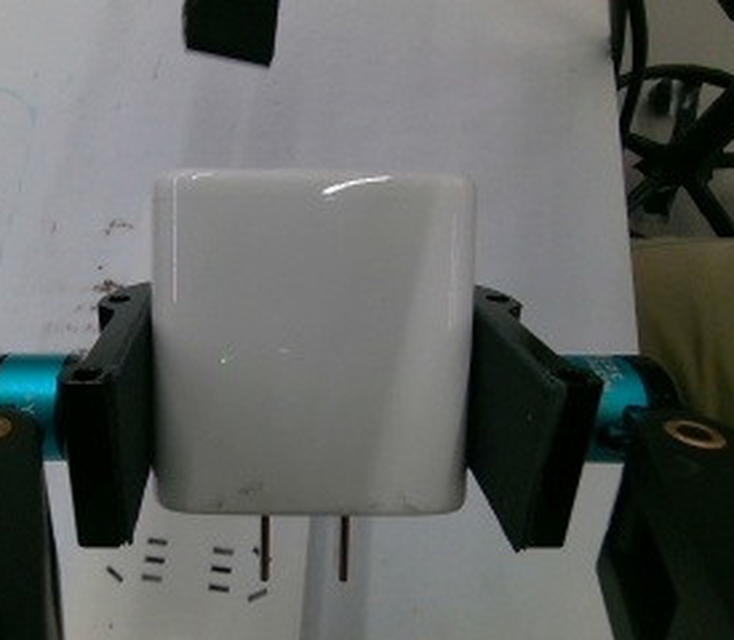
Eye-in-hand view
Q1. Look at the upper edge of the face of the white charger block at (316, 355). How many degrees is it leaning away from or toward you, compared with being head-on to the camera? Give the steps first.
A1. Normal (right, down, forward): (0.15, 0.07, -0.99)
Result: 7° toward me.

